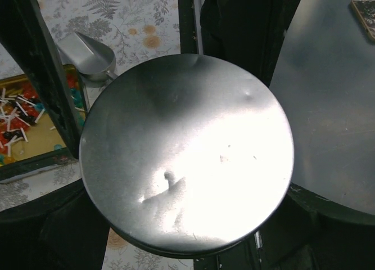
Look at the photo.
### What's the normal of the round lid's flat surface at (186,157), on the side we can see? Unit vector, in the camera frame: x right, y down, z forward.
(0.01, -0.41, -0.91)

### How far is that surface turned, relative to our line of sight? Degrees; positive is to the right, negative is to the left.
1

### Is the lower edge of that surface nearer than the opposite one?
yep

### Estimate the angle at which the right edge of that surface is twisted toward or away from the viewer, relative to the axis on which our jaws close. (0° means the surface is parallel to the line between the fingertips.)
away by 1 degree

